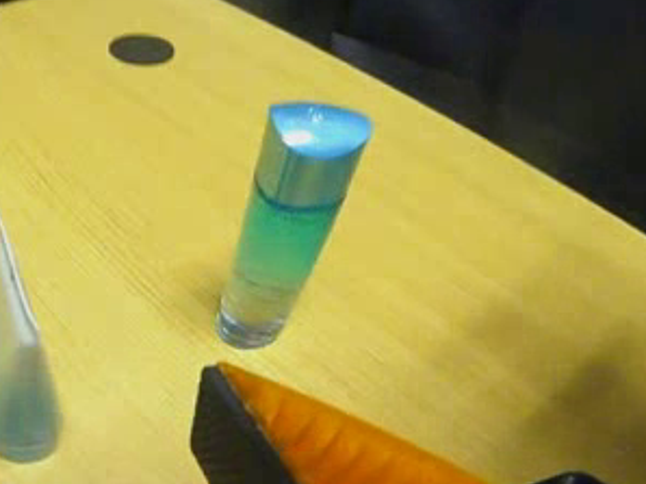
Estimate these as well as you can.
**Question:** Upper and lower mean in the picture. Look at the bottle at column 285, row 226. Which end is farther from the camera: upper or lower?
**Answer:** lower

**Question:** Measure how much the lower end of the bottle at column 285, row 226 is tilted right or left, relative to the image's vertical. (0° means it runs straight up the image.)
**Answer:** 19 degrees left

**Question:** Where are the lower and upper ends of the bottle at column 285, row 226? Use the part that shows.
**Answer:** column 239, row 346 and column 323, row 103

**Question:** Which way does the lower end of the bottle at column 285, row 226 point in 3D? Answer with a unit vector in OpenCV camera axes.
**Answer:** [-0.25, 0.69, 0.68]

